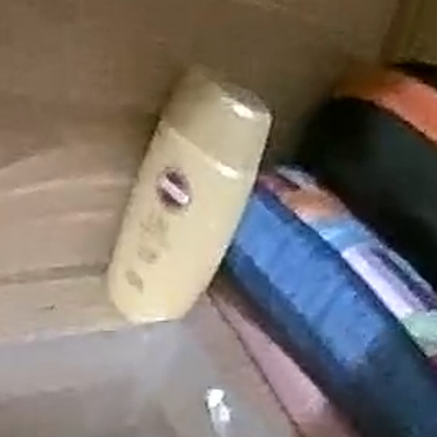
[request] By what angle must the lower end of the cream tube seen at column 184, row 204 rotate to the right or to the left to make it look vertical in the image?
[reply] Turn it right by 20 degrees
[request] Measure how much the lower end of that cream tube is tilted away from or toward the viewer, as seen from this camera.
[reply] Away by 21 degrees
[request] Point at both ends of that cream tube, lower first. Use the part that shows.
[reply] column 136, row 327 and column 227, row 80
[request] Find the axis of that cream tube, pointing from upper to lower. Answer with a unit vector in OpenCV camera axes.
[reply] x=-0.38, y=0.86, z=0.36
